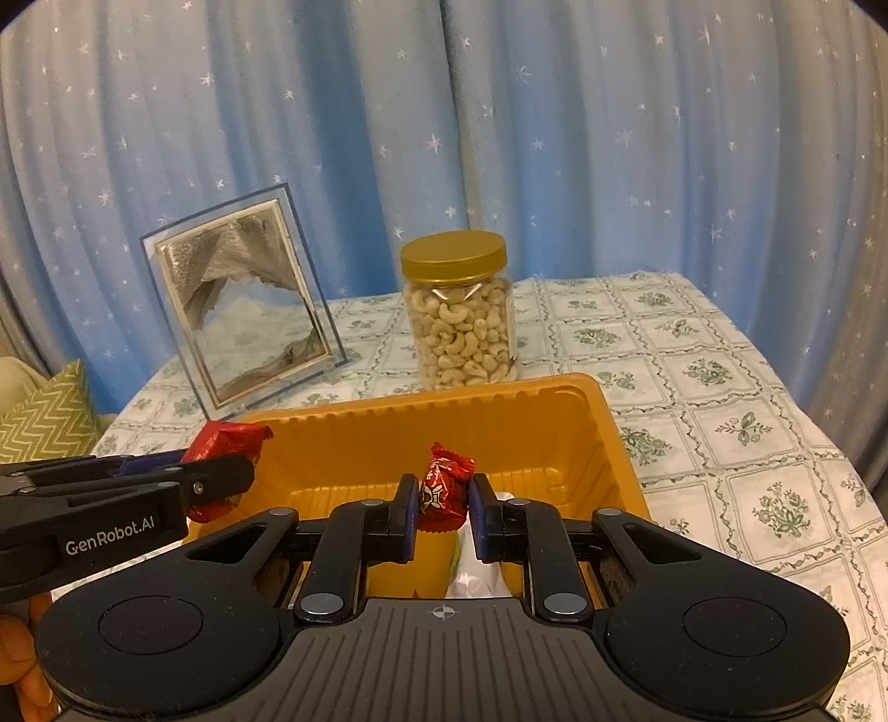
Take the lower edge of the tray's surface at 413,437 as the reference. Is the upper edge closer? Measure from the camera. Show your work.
Normal (right, down, forward): [-0.05, 0.36, -0.93]
Result: Yes
